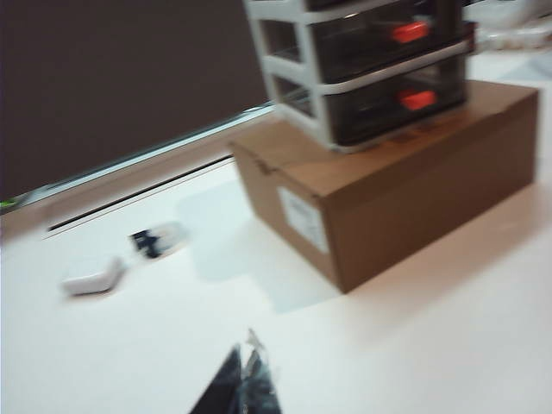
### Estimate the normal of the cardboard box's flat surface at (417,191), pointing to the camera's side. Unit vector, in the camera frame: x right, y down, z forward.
[0.44, 0.32, -0.84]

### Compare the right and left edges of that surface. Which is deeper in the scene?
Right

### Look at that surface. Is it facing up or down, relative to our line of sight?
Down

